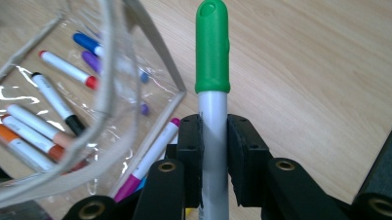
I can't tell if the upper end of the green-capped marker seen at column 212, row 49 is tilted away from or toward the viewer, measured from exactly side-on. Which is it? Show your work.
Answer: Ends: upper column 213, row 0; lower column 211, row 93
Axis, lower to upper (right, down, forward): [0.02, -1.00, 0.08]
Result: away
